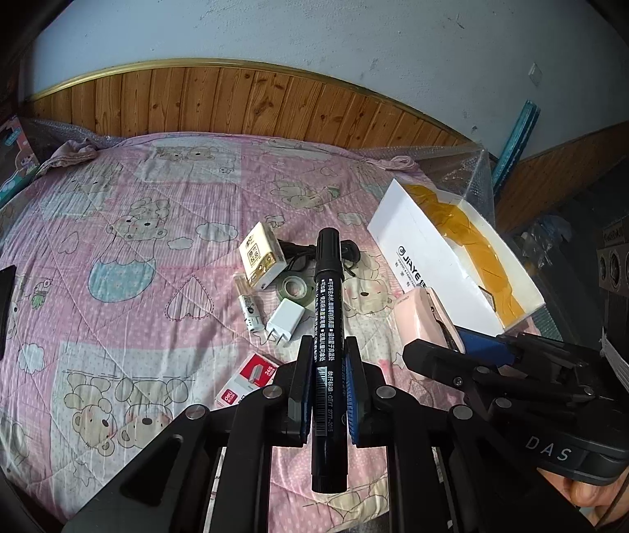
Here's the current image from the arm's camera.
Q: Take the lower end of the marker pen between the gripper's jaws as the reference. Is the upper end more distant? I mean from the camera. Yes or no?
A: yes
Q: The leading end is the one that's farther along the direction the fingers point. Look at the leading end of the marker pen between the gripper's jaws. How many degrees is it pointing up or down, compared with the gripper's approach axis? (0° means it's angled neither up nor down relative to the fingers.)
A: up by 39 degrees
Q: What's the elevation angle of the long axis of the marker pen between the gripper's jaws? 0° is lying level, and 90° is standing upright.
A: 5 degrees
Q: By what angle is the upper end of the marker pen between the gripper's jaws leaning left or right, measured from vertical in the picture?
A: 0 degrees
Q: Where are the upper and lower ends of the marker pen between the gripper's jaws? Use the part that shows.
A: (x=329, y=227) and (x=330, y=493)
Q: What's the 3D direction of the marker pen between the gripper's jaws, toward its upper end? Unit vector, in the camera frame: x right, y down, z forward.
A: x=0.03, y=-0.79, z=0.61
